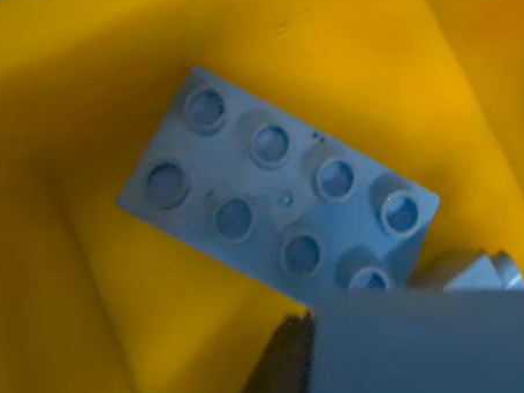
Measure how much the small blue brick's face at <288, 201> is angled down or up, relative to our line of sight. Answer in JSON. {"direction": "down", "degrees": 1}
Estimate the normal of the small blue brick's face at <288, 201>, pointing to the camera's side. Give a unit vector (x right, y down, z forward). (-0.01, 0.02, -1.00)
